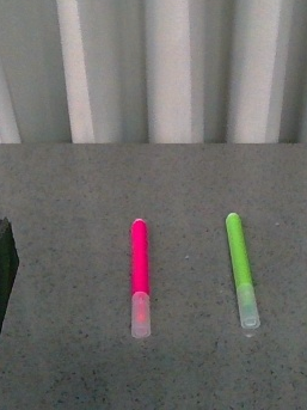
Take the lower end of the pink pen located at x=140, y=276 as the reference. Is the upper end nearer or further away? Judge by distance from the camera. Further away.
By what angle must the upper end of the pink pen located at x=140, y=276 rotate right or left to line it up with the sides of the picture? Turn it right by 1°.
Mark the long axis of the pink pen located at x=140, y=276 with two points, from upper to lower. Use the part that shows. x=138, y=219 and x=141, y=337
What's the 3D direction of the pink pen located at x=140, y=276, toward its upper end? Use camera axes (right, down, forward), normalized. [-0.04, -0.63, 0.78]
